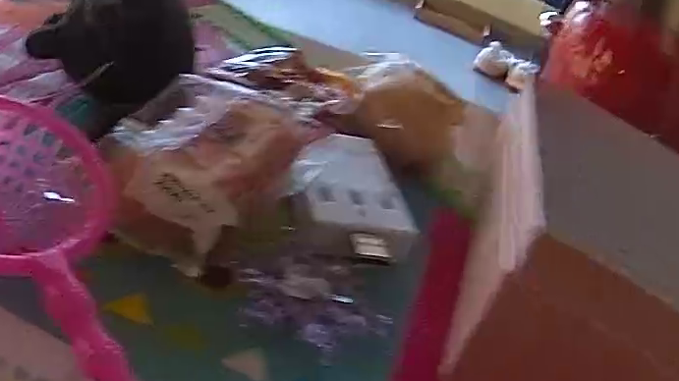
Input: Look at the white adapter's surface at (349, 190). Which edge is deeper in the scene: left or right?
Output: Right.
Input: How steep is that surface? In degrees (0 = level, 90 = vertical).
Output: 2°.
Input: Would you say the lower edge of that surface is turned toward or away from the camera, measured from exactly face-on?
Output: Toward.
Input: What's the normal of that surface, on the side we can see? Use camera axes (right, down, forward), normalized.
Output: [0.30, -0.81, -0.51]
